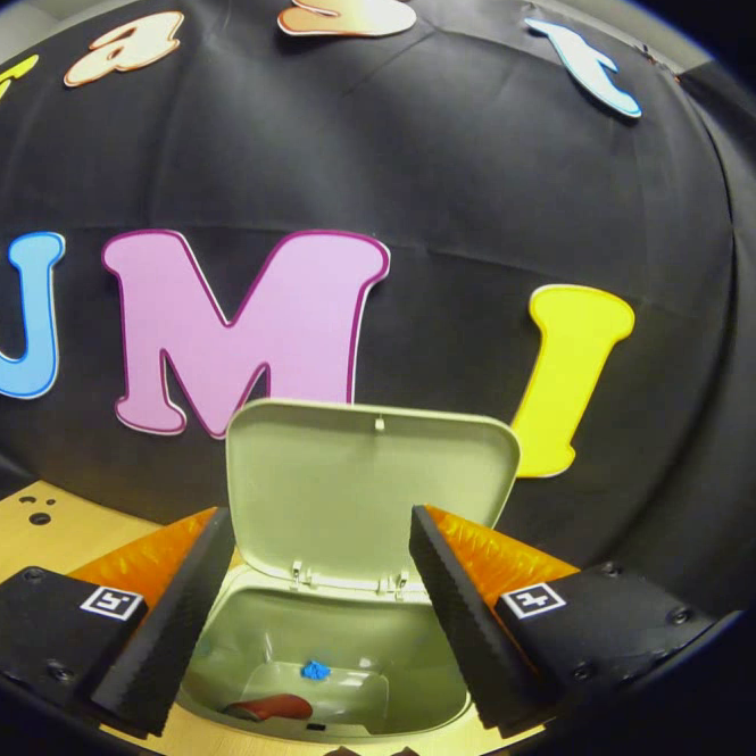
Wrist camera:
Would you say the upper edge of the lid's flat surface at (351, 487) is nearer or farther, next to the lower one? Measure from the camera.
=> Nearer
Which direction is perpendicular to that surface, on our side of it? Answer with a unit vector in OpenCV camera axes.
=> [-0.01, 0.28, -0.96]
